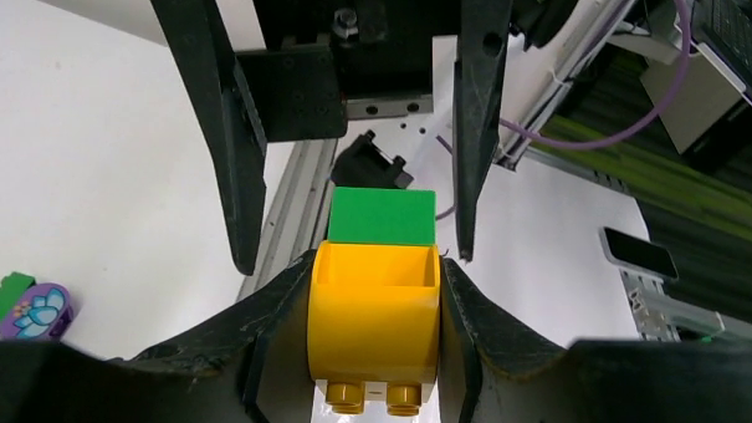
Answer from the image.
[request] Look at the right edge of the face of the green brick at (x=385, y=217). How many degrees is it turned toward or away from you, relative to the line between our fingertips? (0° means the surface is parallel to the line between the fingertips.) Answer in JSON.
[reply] {"direction": "away", "degrees": 1}
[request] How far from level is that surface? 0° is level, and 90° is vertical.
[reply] 22 degrees
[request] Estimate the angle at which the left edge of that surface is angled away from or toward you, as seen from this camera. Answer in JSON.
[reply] {"direction": "none", "degrees": 0}
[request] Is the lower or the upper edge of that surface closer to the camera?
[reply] the lower edge
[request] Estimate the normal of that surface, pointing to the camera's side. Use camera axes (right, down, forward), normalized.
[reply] [-0.02, -0.53, -0.85]
